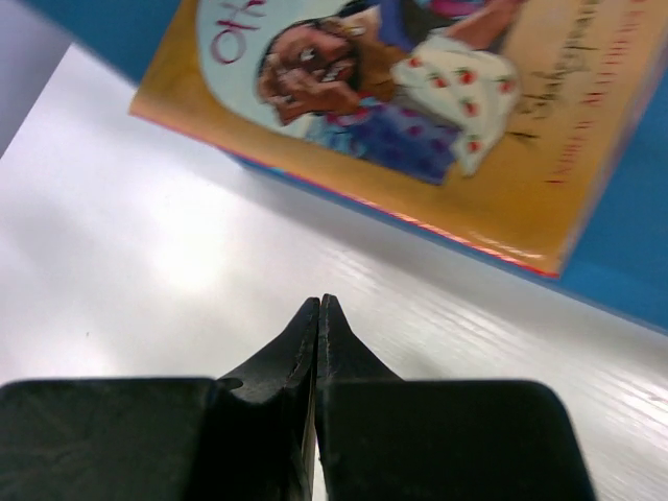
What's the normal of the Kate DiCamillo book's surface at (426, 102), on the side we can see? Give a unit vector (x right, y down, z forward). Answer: x=-0.43, y=-0.21, z=-0.88
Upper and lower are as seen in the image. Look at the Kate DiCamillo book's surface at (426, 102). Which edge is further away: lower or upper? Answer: upper
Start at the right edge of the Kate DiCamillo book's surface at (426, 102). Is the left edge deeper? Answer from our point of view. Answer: yes
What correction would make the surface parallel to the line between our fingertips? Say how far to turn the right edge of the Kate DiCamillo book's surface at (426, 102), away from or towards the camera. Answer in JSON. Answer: {"turn": "away", "degrees": 25}
